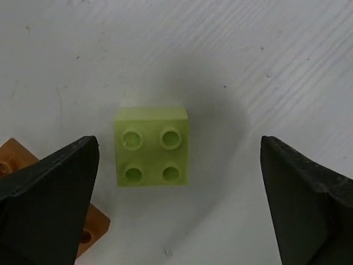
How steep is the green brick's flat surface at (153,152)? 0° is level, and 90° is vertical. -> 1 degree.
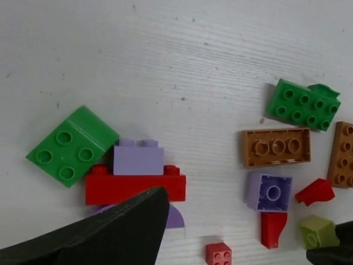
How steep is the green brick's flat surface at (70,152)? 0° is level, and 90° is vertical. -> 4 degrees.
